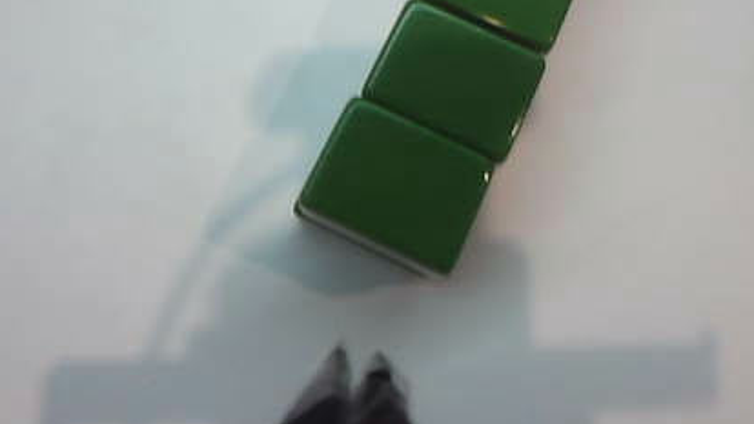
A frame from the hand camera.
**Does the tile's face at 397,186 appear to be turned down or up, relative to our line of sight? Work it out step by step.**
Normal (right, down, forward): [0.03, -0.12, -0.99]
Result: Up

